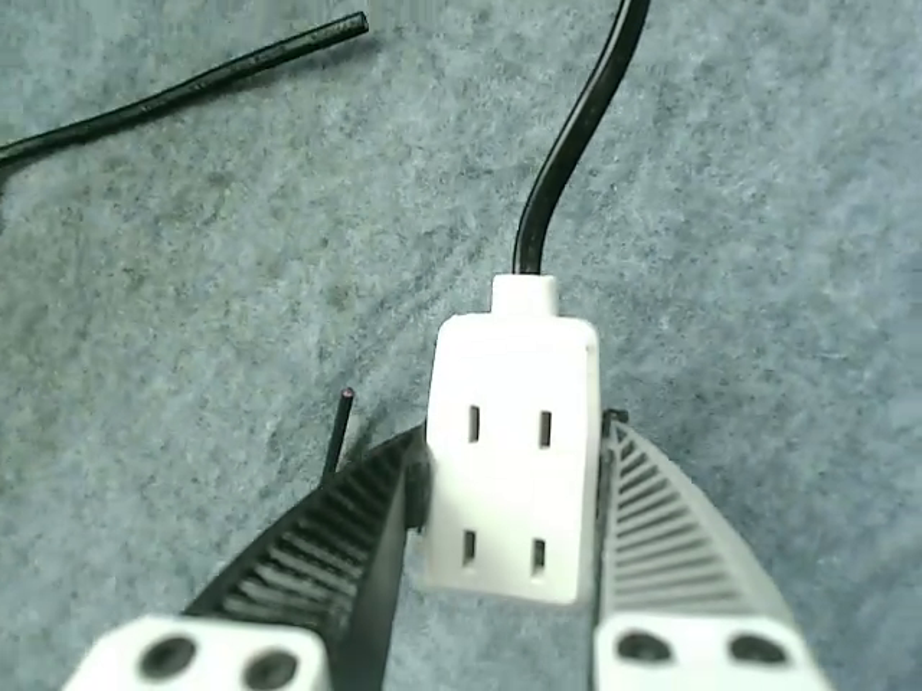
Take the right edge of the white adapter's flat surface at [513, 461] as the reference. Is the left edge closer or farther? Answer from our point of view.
farther
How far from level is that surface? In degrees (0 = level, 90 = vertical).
10°
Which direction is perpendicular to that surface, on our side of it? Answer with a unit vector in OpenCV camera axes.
(-0.25, -0.12, -0.96)
